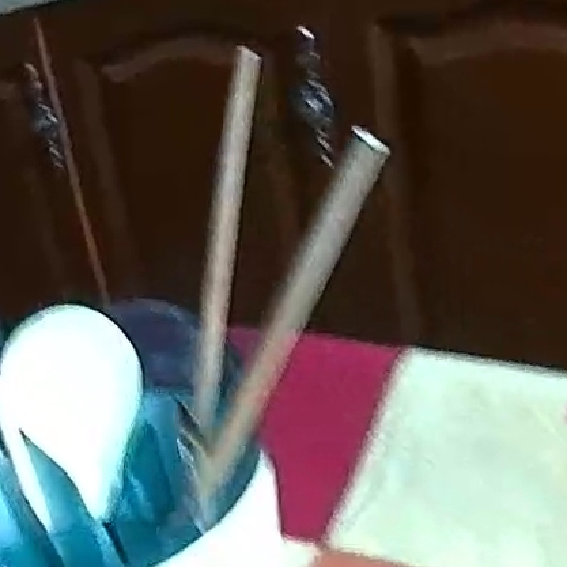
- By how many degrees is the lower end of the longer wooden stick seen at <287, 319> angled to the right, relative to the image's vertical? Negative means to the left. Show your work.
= Ends: lower <203, 506>; upper <377, 136>
Result: -25
